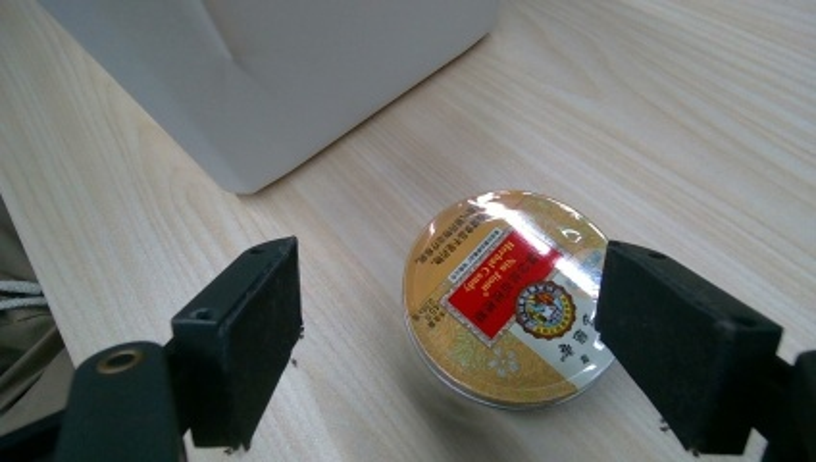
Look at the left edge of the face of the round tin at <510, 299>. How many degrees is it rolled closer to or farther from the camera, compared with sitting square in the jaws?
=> 6° farther
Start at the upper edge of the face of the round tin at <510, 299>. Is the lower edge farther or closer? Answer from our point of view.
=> Closer
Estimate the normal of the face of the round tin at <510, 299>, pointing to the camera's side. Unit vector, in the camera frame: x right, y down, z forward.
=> [-0.10, -0.46, -0.89]
